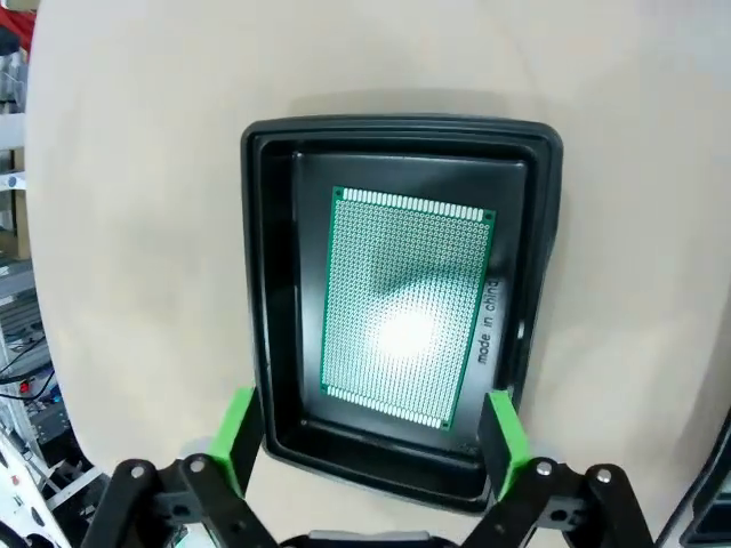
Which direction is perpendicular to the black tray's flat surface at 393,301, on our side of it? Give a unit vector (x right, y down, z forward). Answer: [-0.36, 0.25, -0.90]
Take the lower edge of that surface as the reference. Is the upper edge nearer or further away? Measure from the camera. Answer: nearer
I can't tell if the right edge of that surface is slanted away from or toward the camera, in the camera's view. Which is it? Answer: toward the camera
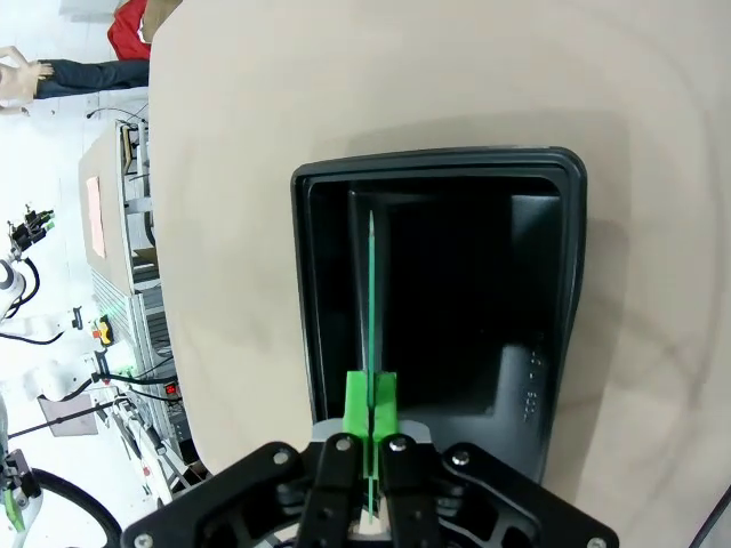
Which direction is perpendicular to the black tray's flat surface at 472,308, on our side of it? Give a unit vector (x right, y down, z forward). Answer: [-0.67, 0.20, -0.72]
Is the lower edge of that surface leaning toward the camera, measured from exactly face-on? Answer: nope
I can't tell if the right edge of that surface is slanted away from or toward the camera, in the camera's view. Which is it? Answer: toward the camera
